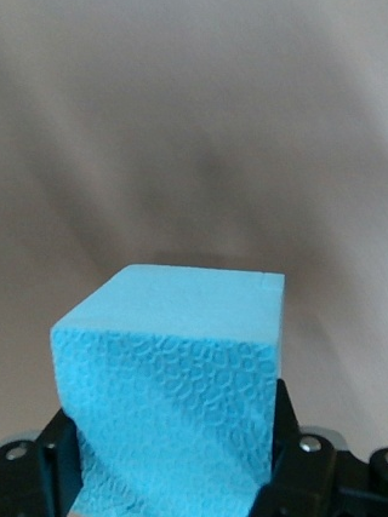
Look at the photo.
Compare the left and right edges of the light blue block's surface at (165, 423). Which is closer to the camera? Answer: Right
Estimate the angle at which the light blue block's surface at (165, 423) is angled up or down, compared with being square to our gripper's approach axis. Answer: 6° down
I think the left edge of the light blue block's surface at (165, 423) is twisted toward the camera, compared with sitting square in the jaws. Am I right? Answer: Nope
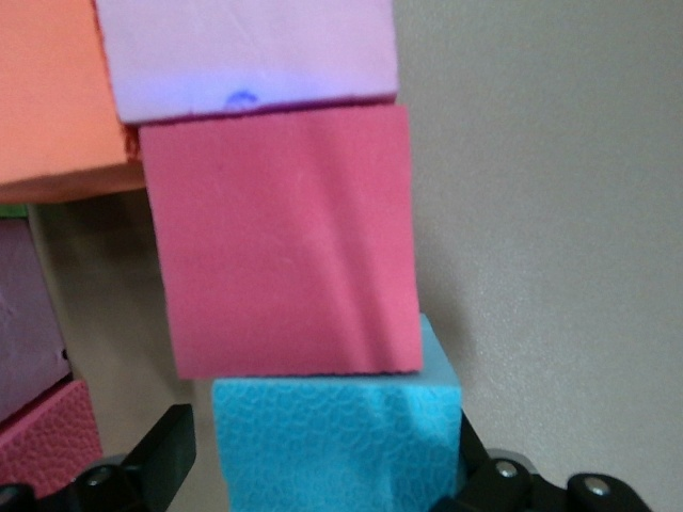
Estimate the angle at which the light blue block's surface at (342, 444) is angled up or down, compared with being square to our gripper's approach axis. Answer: 3° down
